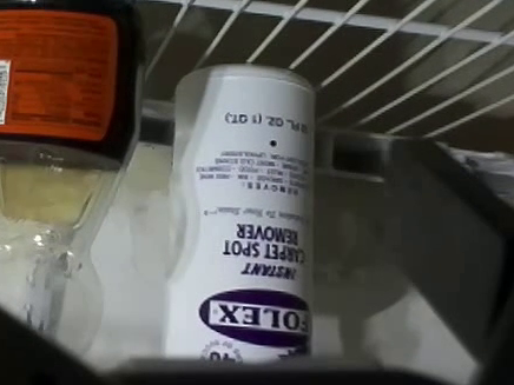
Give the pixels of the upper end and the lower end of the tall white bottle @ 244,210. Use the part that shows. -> 242,65 and 246,364
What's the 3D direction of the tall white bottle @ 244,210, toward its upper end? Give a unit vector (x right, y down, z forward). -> [0.00, -0.98, 0.19]
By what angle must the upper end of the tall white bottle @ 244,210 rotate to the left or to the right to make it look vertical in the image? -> Turn it right by 1°.
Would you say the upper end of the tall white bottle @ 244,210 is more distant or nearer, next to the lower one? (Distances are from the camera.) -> More distant.
